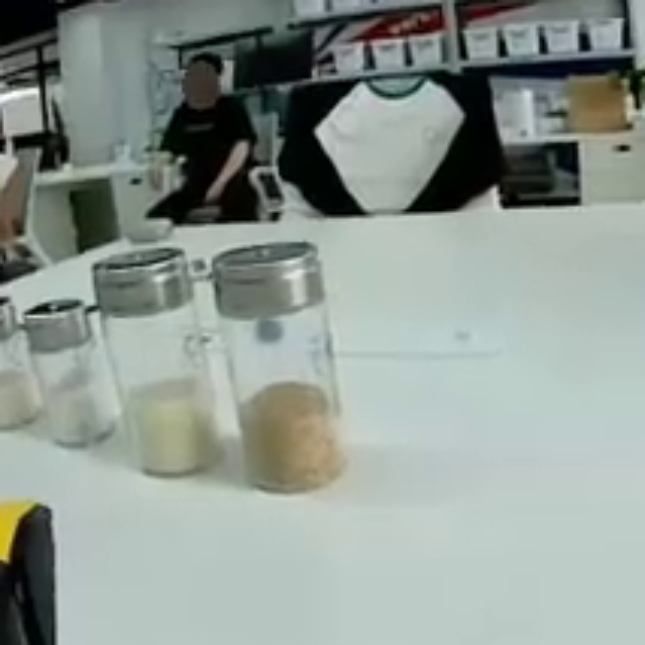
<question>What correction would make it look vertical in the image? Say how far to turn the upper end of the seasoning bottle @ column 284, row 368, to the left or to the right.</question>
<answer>turn it 9° to the right</answer>
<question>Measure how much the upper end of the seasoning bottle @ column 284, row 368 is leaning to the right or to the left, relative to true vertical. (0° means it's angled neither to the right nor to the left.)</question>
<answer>1° to the right</answer>
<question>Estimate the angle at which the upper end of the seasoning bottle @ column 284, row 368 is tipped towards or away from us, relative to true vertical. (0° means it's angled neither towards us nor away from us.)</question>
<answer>1° towards us</answer>
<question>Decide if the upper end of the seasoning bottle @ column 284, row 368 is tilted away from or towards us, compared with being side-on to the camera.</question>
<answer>towards us</answer>
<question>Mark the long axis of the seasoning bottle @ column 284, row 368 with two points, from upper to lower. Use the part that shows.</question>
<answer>column 266, row 244 and column 304, row 491</answer>
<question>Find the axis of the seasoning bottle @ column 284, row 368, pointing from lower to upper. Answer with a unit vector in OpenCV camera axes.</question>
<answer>x=-0.11, y=-0.94, z=-0.34</answer>
